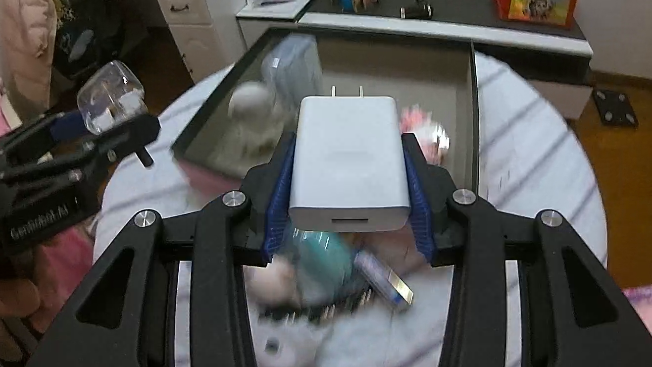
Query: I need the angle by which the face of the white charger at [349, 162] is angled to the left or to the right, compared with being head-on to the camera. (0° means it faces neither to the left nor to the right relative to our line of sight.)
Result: 0 degrees
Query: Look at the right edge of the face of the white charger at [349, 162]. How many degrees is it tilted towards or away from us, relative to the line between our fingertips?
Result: Towards us by 1 degree
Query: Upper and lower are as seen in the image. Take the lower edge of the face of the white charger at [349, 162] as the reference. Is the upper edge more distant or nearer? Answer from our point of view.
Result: More distant
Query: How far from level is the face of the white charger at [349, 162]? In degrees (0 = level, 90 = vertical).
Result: 5 degrees
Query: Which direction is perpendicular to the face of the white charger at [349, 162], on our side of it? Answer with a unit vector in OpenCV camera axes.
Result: [-0.07, -0.47, -0.88]
